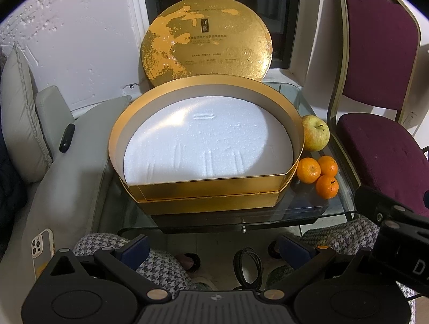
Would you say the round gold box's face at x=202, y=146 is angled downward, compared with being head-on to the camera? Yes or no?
no
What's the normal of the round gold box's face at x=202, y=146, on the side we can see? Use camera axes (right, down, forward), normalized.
x=-0.05, y=-0.63, z=-0.78
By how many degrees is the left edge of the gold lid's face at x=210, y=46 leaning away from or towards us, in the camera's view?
away from us by 2°
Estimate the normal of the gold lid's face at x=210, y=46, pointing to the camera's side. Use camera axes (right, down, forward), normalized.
x=-0.01, y=0.24, z=-0.97
